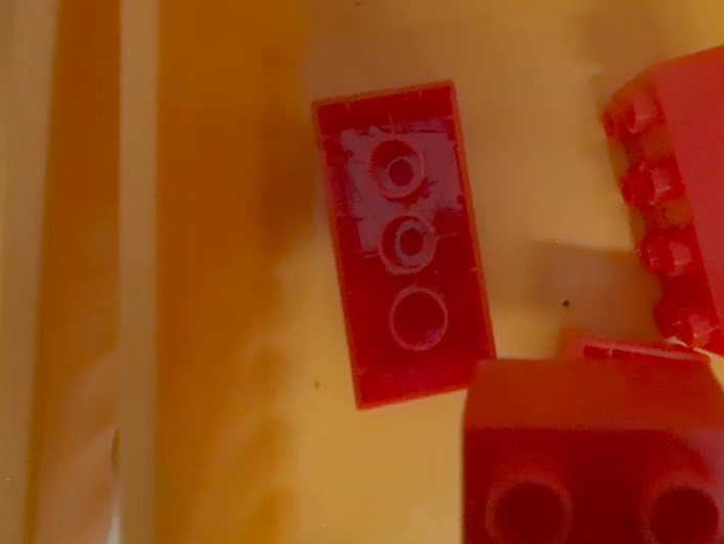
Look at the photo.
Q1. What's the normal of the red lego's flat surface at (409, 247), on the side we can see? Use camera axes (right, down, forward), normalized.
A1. [-0.11, 0.05, -0.99]

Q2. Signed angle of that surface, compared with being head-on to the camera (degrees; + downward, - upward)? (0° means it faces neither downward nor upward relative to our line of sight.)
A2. 1

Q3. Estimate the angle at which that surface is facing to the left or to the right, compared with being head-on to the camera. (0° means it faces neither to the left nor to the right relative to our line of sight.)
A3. left by 3 degrees

